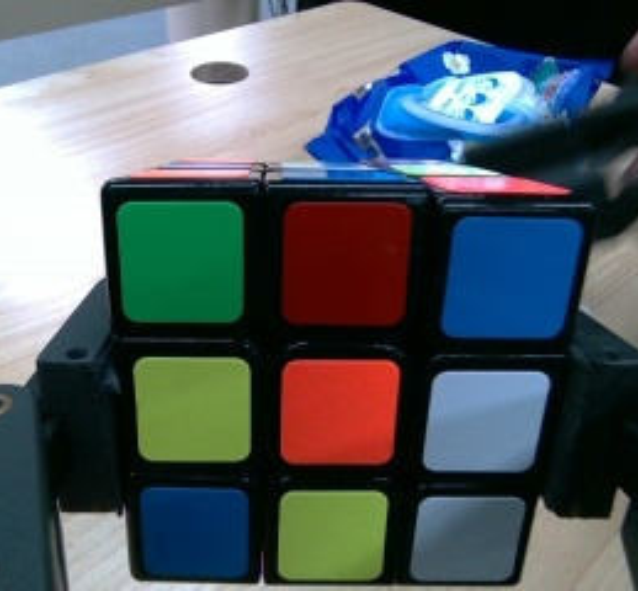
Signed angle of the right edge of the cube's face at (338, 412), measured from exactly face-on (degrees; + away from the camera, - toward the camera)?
6

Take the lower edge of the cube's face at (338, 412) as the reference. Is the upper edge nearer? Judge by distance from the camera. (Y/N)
Y

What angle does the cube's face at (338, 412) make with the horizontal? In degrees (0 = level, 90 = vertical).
60 deg.

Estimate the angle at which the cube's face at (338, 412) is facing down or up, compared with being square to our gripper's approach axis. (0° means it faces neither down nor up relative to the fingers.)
Up by 4 deg.

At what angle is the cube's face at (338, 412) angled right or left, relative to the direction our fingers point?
Left by 2 deg.

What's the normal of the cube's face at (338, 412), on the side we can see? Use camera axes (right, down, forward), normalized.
[0.07, 0.24, -0.97]

